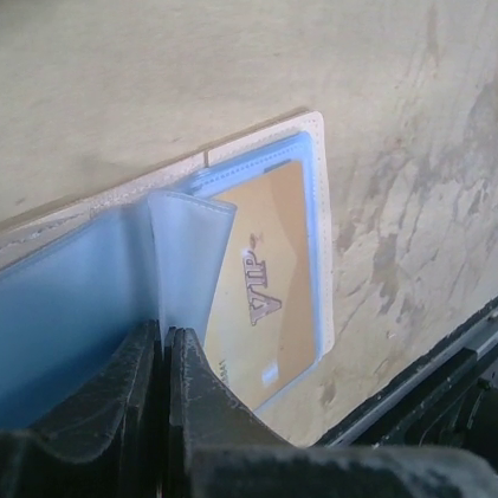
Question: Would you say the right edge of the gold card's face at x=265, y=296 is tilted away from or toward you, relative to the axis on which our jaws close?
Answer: away from me

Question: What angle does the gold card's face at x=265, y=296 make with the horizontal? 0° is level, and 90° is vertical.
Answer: 6 degrees

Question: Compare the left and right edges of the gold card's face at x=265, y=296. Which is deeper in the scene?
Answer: the right edge

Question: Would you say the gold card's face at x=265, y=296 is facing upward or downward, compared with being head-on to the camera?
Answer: downward

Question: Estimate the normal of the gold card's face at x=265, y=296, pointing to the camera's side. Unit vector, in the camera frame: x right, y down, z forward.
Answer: x=0.82, y=0.15, z=-0.55

